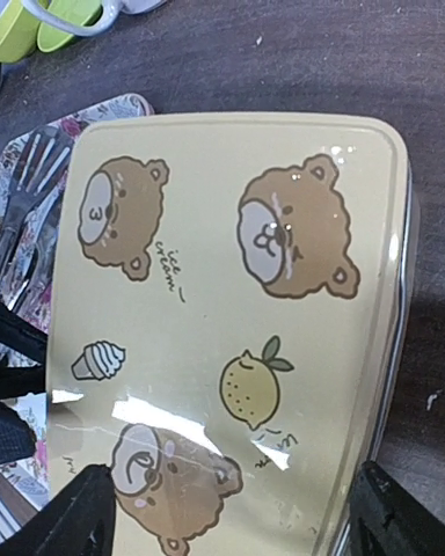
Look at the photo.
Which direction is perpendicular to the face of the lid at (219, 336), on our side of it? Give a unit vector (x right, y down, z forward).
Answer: x=-0.43, y=-0.05, z=-0.90
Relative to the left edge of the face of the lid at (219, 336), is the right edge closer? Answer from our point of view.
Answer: Yes.
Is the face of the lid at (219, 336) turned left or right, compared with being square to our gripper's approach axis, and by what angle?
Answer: 27° left.
